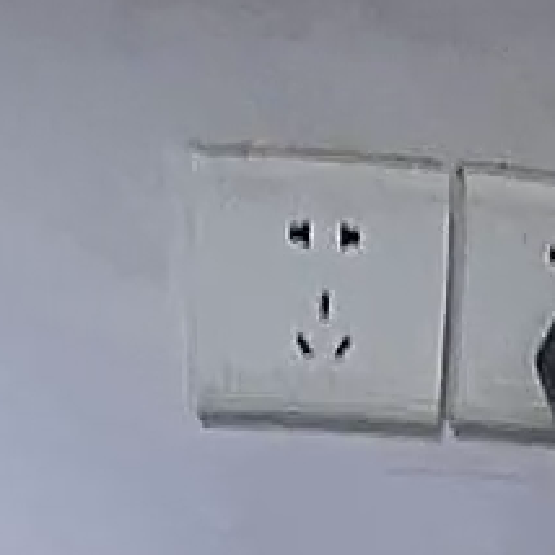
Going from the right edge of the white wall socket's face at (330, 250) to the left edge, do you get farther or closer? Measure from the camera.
closer
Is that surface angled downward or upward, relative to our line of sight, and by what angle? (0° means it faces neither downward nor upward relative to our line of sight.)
19 deg down
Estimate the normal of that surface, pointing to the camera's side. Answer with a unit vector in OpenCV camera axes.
[0.24, 0.33, -0.91]
